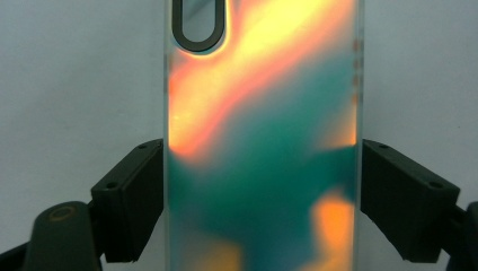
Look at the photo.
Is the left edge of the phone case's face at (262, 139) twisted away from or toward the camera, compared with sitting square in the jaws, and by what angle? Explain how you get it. Normal (right, down, forward): x=-0.01, y=0.05, z=-1.00
Line between the fingertips: x=1.00, y=0.00, z=0.00
Result: 0 degrees
